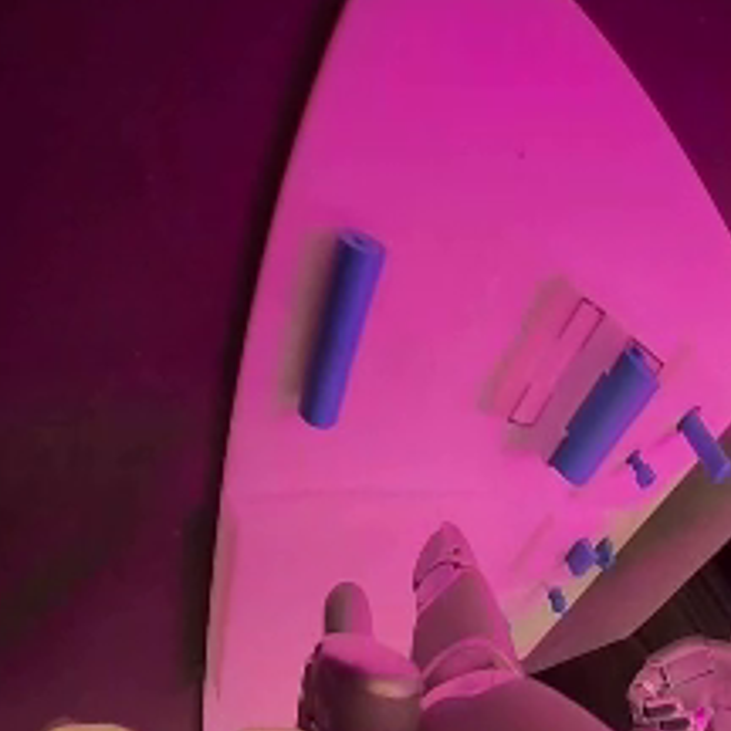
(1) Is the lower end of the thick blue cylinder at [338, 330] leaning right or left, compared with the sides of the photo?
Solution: Left
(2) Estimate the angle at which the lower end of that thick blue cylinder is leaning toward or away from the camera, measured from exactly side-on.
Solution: Away by 25°
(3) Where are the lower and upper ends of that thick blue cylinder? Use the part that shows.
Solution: [314, 425] and [366, 235]
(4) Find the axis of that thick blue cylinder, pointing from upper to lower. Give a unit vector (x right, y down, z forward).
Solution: (-0.31, 0.84, 0.45)
